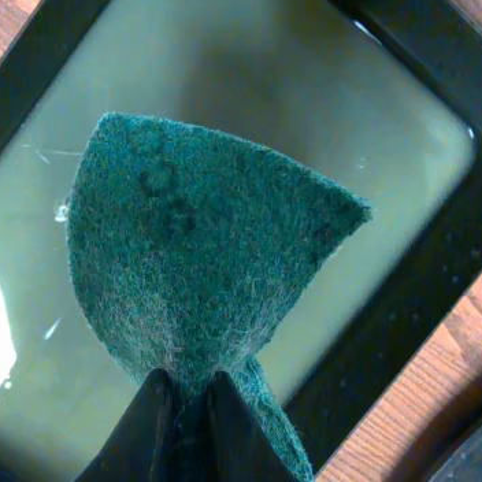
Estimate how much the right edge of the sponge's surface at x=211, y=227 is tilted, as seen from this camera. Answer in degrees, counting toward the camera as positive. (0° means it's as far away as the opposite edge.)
-7
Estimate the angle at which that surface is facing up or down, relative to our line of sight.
7 deg up.
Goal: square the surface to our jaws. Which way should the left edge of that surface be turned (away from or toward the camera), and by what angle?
Turn it 3 deg away from the camera.
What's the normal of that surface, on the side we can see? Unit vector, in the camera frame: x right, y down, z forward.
x=0.18, y=-0.10, z=-0.98
